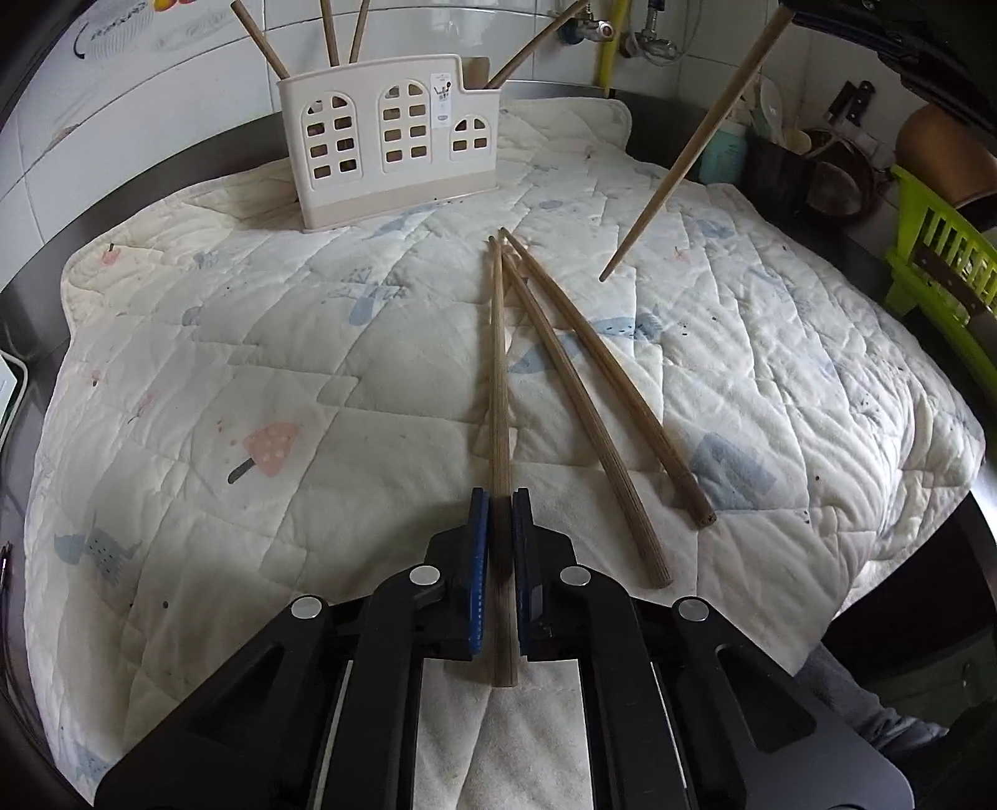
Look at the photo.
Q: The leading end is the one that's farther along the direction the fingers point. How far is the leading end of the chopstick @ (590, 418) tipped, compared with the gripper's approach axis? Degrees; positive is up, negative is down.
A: 35
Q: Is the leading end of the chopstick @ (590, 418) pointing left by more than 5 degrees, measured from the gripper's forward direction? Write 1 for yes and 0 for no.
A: 1
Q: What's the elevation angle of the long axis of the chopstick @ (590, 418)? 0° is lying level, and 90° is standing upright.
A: 0 degrees
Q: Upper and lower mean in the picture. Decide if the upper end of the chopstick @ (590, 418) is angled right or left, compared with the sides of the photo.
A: left
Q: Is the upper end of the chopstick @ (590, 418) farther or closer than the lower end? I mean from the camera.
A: farther
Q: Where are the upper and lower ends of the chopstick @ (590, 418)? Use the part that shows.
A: (503, 254) and (666, 586)
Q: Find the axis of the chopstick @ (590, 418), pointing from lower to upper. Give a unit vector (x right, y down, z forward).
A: x=-0.24, y=-0.75, z=0.62
